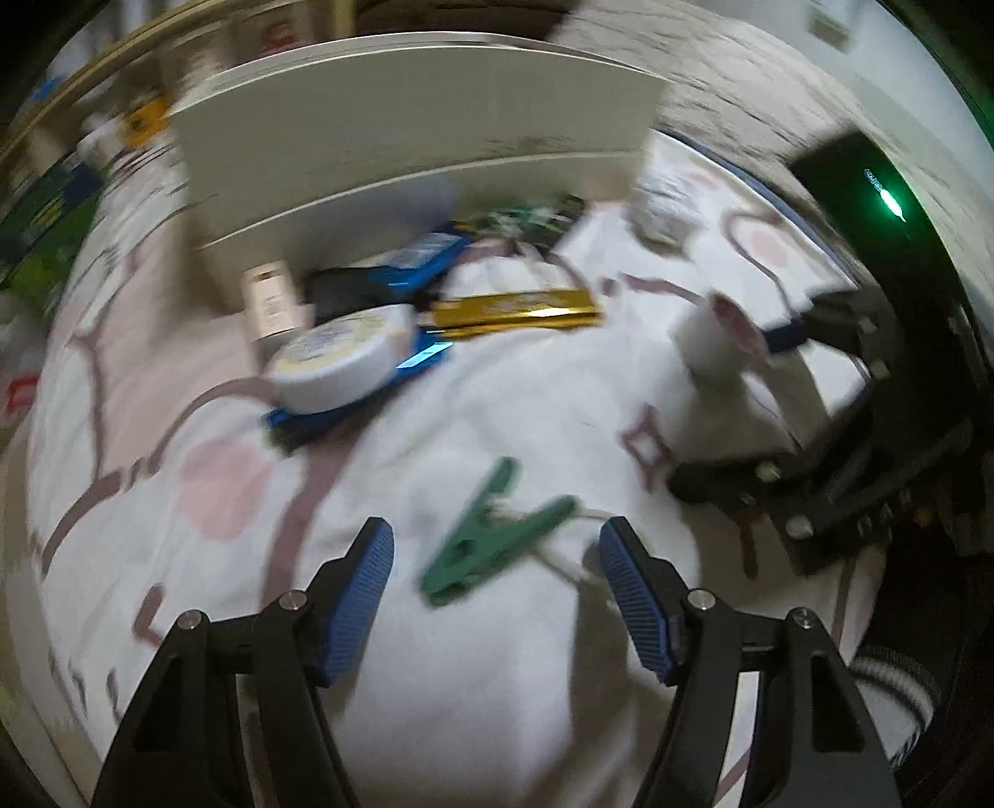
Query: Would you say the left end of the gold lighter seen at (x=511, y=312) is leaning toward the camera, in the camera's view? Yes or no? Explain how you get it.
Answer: Ends: left (x=423, y=323); right (x=599, y=305)
Axis, right to left (right, down, forward): [-0.97, 0.15, -0.18]
Result: Yes
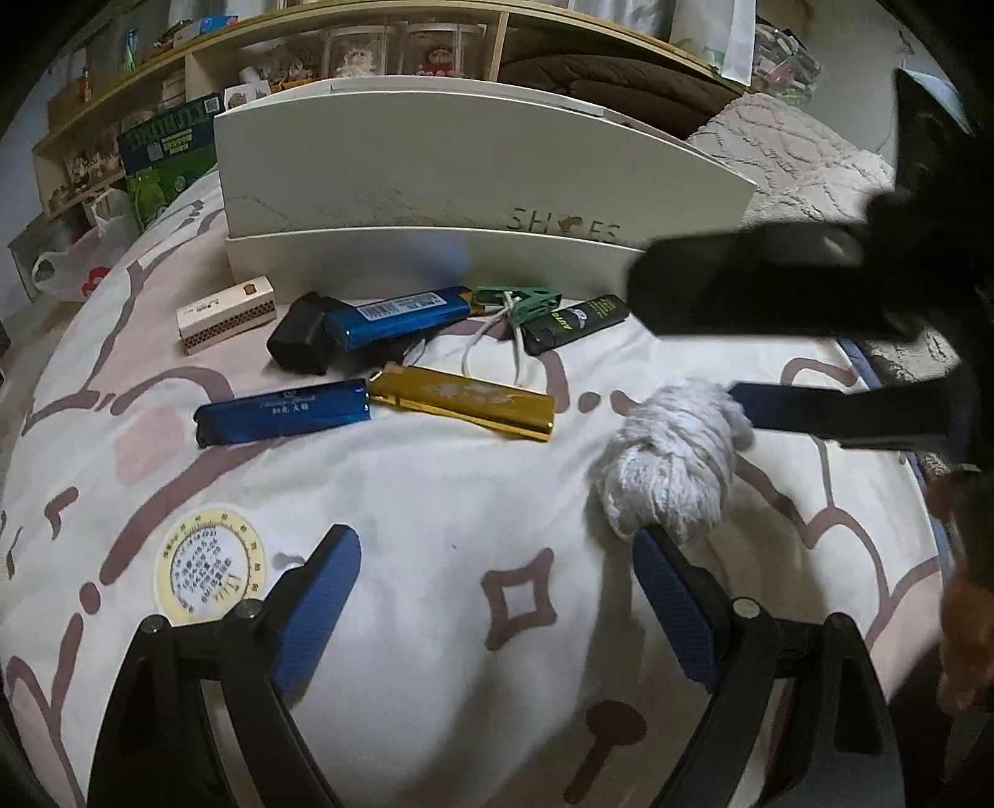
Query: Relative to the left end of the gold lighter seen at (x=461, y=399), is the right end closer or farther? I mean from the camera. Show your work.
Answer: Ends: right (x=554, y=421); left (x=369, y=378)
Axis, left to right (right, down, forward): [0.97, 0.23, -0.09]
Result: Closer
